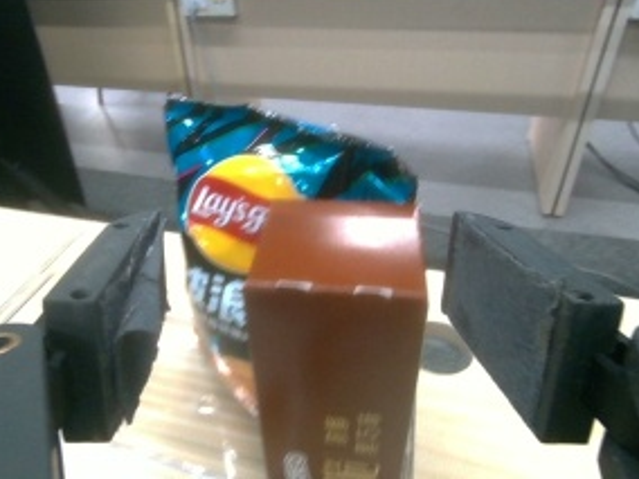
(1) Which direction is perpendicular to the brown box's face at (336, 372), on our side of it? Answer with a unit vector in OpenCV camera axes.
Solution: [-0.09, 0.61, -0.79]
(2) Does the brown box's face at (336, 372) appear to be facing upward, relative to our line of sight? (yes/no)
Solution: no
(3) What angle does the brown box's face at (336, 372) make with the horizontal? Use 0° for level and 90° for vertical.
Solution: 88 degrees
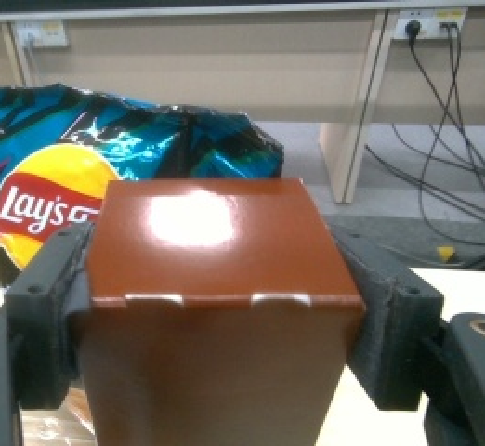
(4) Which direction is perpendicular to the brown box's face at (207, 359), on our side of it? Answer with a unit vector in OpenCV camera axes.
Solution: [0.23, 0.50, -0.84]
